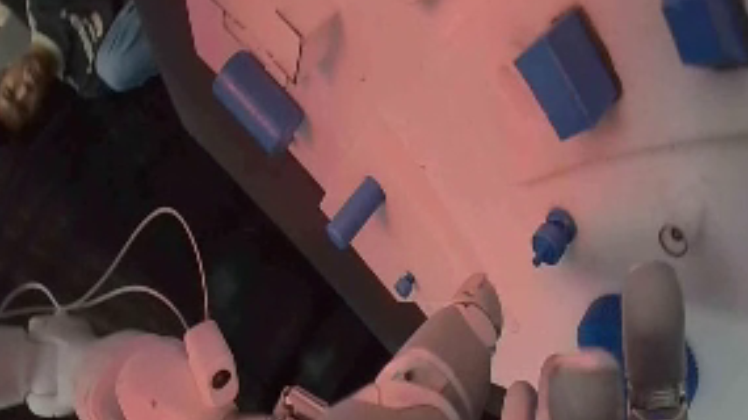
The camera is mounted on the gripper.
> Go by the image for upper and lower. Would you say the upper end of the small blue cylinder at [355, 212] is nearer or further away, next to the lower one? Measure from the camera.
Further away
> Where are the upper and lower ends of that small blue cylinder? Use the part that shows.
[379, 184] and [332, 240]
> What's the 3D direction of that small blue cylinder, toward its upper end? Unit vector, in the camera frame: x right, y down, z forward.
(0.69, -0.66, 0.32)
